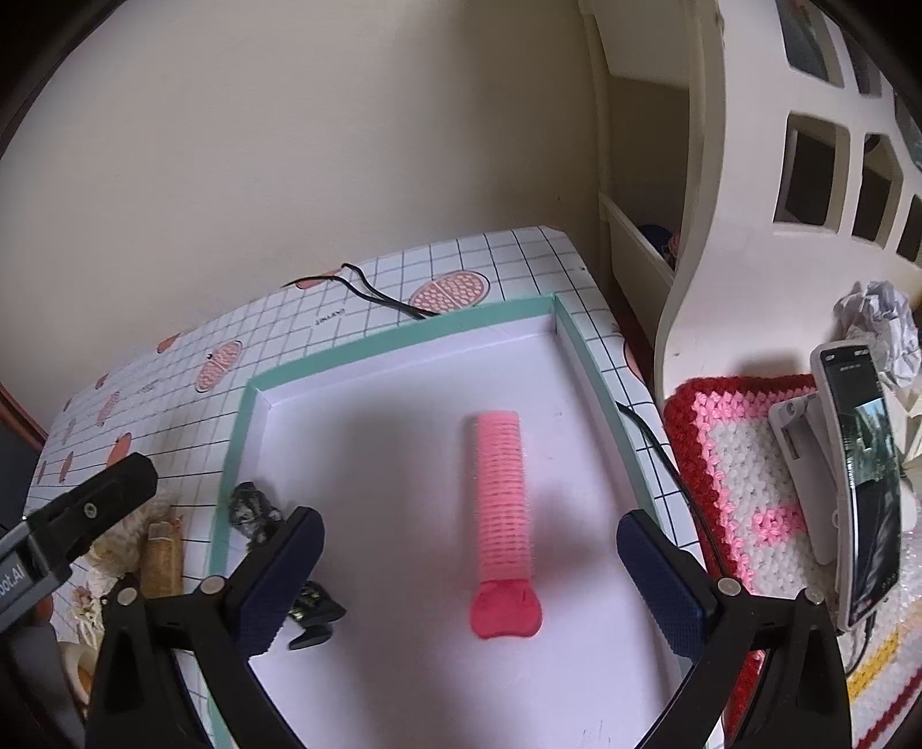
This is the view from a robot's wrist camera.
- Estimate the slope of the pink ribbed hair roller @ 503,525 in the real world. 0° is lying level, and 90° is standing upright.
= 3 deg.
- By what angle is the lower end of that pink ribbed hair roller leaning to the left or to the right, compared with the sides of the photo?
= Right by 3 deg.
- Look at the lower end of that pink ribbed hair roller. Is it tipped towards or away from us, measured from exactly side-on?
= Towards.
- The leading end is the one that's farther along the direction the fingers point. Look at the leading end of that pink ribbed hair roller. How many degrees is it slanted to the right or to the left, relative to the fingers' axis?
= 0 deg.
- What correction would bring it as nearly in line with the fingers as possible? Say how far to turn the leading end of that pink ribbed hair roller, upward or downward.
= Turn it down by 37 deg.
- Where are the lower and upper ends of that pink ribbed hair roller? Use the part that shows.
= 507,638 and 496,411
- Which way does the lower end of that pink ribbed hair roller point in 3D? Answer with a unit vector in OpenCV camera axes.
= [-0.01, 0.73, -0.69]
